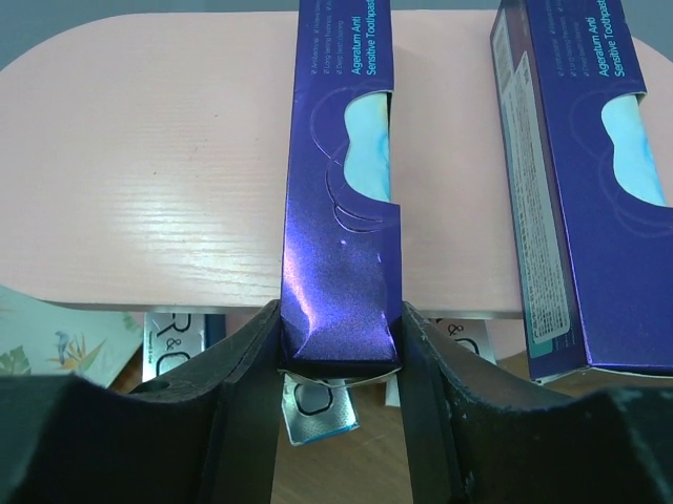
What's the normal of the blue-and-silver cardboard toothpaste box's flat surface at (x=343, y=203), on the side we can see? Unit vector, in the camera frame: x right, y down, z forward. x=-0.02, y=-0.36, z=-0.93
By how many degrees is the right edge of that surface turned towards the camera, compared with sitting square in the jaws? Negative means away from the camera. 0
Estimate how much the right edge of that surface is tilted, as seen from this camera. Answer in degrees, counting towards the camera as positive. 0
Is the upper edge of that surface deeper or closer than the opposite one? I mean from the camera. Deeper
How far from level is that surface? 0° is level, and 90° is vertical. 2 deg
